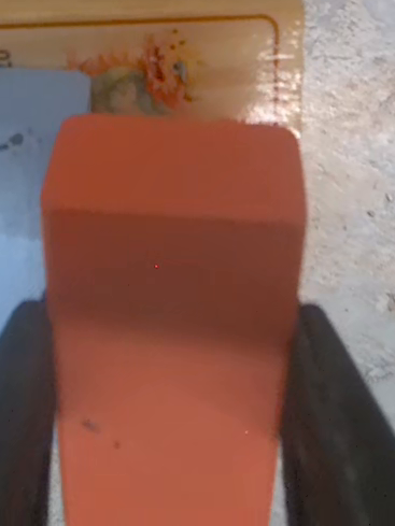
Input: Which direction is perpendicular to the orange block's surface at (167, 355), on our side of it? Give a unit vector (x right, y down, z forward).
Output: (-0.05, 0.72, -0.69)
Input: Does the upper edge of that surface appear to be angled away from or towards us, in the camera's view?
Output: Towards.
